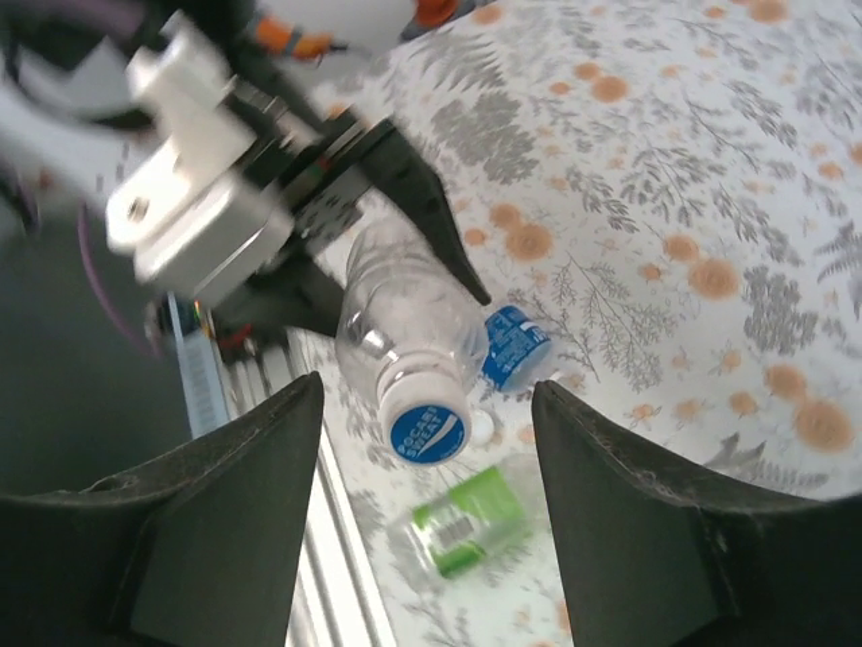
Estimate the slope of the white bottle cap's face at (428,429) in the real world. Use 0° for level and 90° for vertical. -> 53°
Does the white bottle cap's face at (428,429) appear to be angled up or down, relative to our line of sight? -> down
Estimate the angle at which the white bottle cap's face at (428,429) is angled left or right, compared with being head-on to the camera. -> right by 8°
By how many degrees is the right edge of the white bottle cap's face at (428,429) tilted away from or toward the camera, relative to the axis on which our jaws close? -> away from the camera by 7°
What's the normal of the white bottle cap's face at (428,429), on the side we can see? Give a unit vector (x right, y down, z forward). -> [0.12, 0.40, -0.91]
